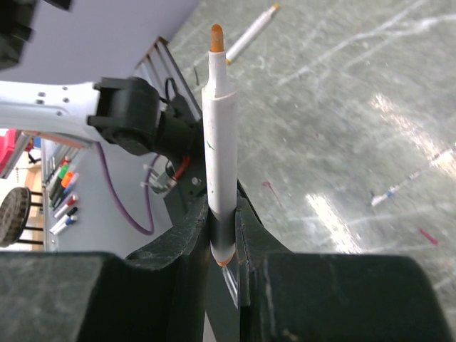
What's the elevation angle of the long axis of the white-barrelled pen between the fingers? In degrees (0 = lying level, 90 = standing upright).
39 degrees

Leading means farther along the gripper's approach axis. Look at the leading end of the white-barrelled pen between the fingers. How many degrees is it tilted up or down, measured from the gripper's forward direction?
74 degrees up

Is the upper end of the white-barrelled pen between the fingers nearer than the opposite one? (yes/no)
Yes

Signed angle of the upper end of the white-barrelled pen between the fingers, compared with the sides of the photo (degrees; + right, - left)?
-1

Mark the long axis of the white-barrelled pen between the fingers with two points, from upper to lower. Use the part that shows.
column 217, row 24 and column 223, row 265

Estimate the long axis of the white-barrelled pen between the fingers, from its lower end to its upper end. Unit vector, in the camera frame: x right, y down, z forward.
[-0.01, -0.83, -0.56]

